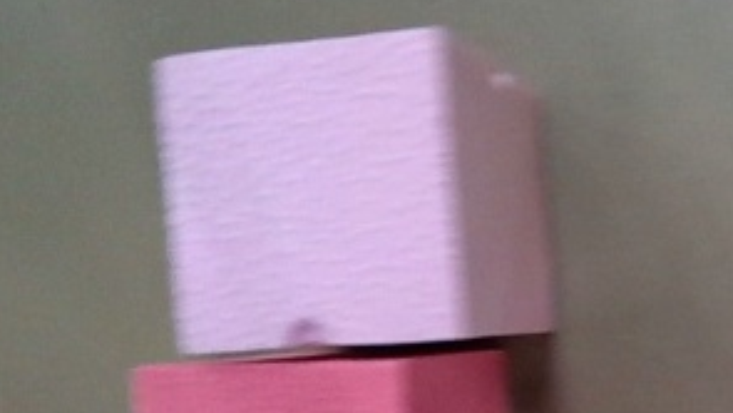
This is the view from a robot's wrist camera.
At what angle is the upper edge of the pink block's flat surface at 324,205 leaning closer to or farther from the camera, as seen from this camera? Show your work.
Normal (right, down, forward): [-0.47, -0.07, -0.88]
Result: Farther by 5°.
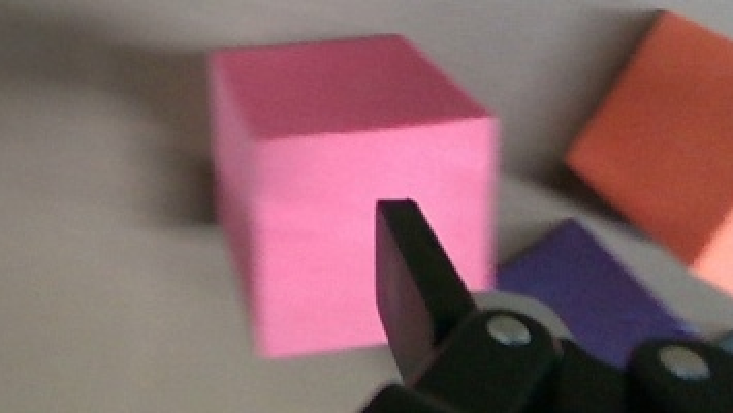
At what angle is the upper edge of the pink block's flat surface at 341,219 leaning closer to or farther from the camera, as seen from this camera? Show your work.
Normal (right, down, forward): [0.29, 0.48, -0.83]
Result: Closer by 31°.
